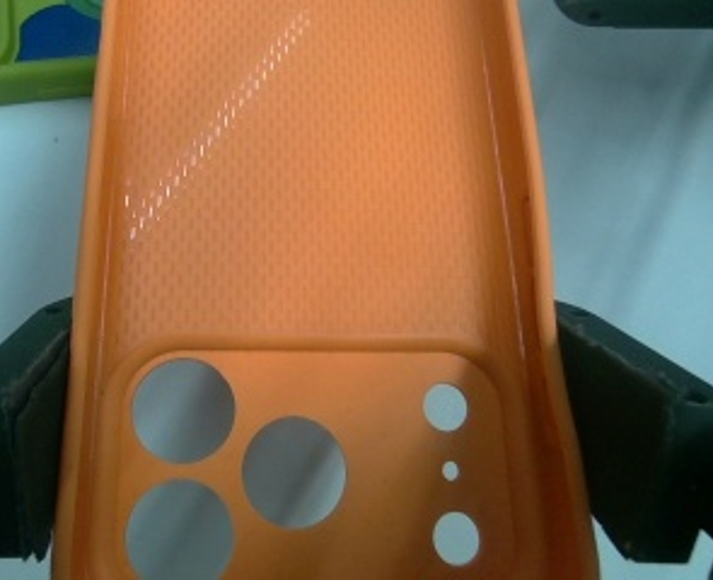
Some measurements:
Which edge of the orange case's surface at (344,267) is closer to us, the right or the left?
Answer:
Left
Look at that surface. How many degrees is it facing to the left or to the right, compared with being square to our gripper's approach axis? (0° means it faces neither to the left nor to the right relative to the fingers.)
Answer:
Right by 2°
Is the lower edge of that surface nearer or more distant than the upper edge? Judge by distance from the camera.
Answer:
Nearer
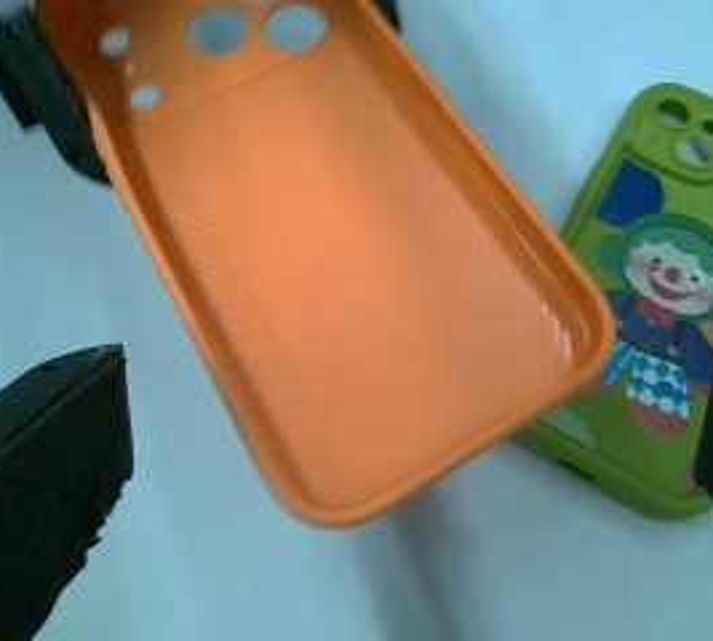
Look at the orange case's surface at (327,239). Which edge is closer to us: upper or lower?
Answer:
Lower
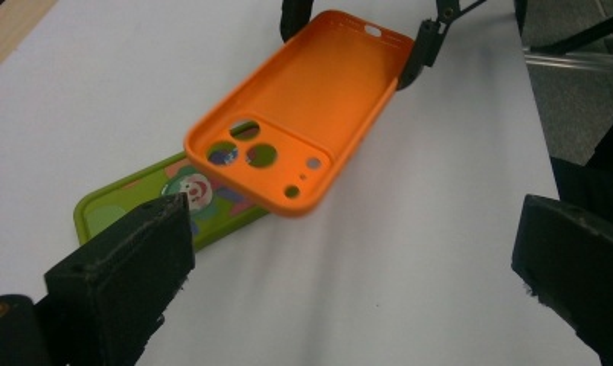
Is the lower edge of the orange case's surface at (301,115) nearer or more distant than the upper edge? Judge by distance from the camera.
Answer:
Nearer
